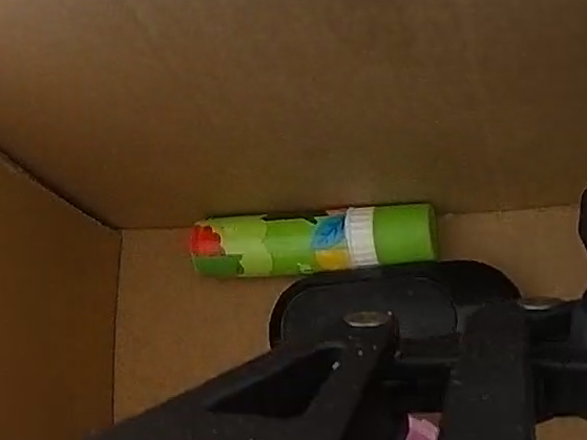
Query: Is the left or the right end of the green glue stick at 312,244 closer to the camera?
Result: The right end.
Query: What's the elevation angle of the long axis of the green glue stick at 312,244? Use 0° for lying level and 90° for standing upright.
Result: 1°.
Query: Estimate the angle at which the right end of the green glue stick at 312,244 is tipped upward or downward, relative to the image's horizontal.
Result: 5° upward.
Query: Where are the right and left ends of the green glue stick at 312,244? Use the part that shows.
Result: 435,233 and 189,252
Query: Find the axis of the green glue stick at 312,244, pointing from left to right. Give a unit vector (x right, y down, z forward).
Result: [0.95, -0.09, -0.30]
